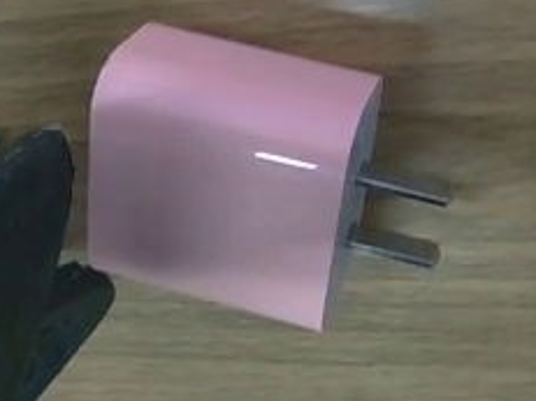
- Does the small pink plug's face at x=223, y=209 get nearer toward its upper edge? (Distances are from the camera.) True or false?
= True
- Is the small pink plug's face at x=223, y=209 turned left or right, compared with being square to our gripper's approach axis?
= Left
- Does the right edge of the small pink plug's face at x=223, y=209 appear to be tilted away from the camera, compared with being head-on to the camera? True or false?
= False
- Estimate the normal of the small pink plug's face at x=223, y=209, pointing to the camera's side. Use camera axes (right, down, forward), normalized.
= (-0.31, 0.50, -0.81)
